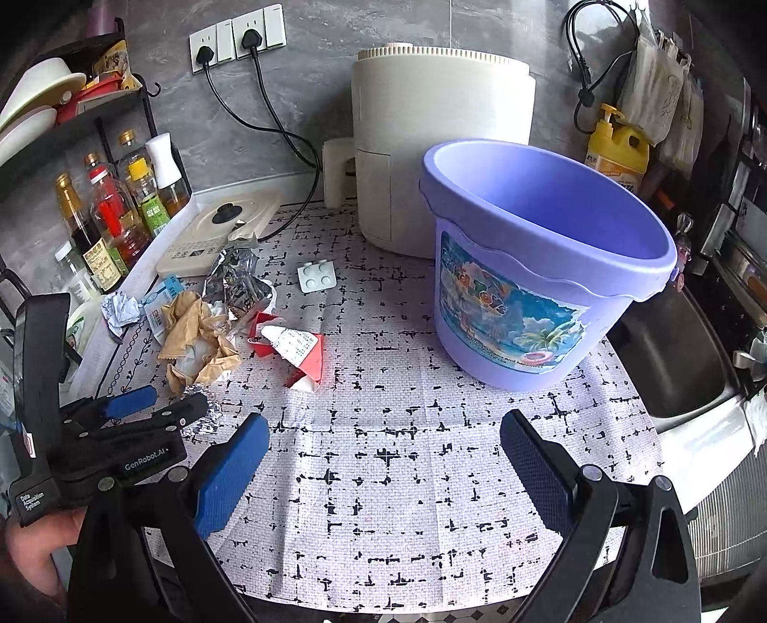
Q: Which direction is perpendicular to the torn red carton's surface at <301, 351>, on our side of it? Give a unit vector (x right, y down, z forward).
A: [0.45, -0.03, -0.89]
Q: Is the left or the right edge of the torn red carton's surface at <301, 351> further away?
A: Right.
